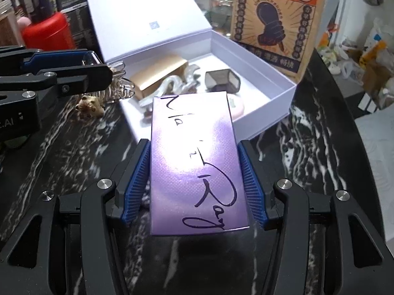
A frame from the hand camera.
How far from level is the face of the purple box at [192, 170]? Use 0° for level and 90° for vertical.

10°

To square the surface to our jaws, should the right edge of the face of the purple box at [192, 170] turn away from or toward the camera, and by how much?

turn it away from the camera by 1°

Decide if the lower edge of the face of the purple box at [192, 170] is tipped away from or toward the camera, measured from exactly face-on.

toward

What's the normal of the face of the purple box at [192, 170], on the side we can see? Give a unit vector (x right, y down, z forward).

[-0.01, -0.40, -0.92]

